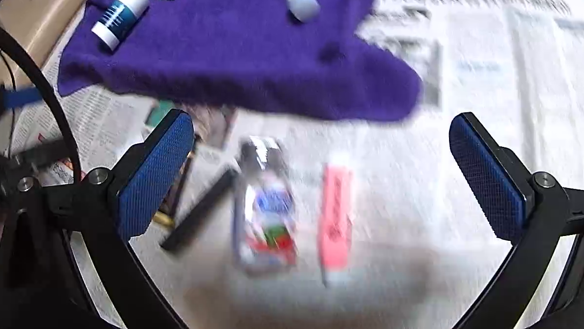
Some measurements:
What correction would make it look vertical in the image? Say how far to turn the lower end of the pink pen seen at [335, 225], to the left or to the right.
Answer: turn it right by 2°
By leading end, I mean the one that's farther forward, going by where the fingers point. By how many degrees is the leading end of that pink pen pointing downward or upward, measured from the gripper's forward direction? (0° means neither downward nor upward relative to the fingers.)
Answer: up by 38°
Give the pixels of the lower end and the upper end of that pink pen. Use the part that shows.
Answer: [332, 284] and [337, 163]
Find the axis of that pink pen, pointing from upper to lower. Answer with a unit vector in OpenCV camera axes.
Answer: [-0.09, 0.98, -0.19]
